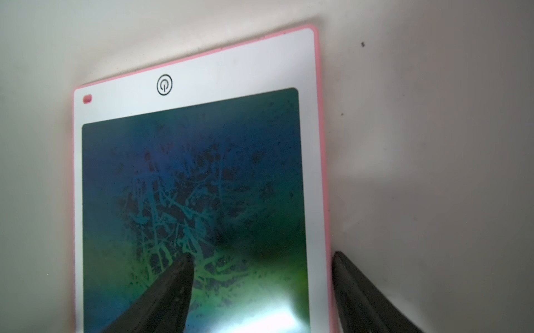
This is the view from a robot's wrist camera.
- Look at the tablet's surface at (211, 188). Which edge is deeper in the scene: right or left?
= left
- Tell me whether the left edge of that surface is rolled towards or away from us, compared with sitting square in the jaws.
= away
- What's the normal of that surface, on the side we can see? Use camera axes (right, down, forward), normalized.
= [-0.27, 0.02, -0.96]
